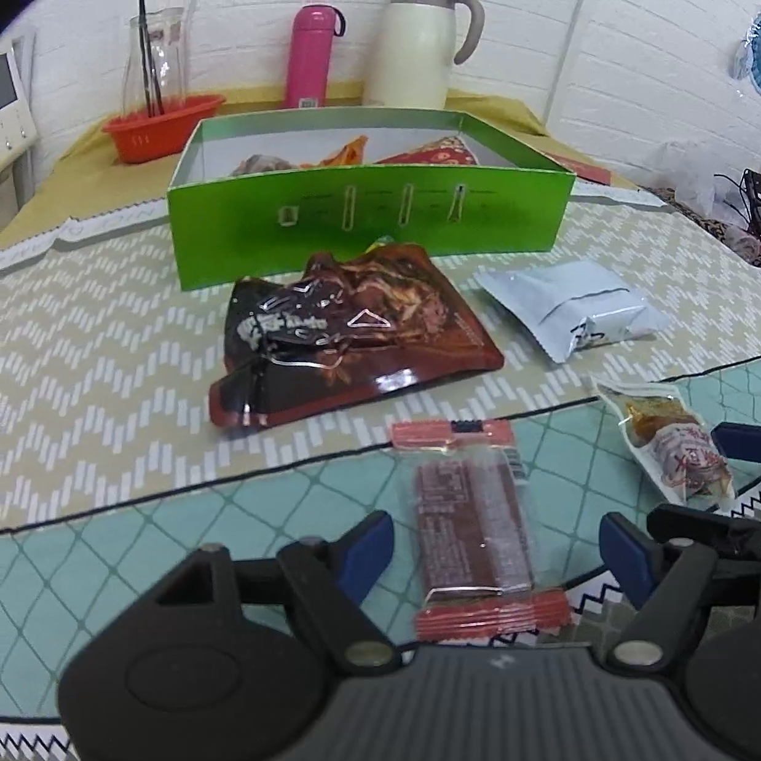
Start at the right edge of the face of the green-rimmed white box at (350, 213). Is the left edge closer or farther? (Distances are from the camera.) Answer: Closer
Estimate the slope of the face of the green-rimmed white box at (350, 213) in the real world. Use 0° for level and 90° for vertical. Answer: 89°
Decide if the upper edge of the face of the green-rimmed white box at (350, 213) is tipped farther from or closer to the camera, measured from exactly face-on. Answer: Closer
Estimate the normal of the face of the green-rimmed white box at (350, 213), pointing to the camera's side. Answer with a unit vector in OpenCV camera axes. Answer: [0.30, 0.68, -0.67]
